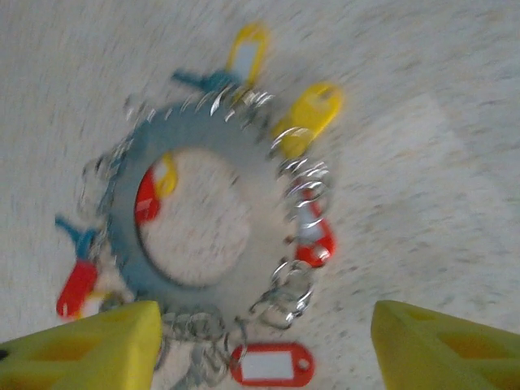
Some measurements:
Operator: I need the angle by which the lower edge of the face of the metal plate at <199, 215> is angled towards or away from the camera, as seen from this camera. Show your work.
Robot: Normal (right, down, forward): (-0.35, -0.05, -0.93)
Result: 0 deg
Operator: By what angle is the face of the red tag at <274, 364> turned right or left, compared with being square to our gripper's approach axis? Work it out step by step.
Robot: Normal (right, down, forward): (-0.38, -0.07, -0.92)
Fingers: (0.01, -0.43, 0.90)
Result: 25 deg left
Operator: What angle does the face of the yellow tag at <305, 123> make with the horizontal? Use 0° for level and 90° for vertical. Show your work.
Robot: Normal (right, down, forward): (-0.39, -0.03, -0.92)
Up: (-0.37, -0.06, -0.93)
Result: 2 deg
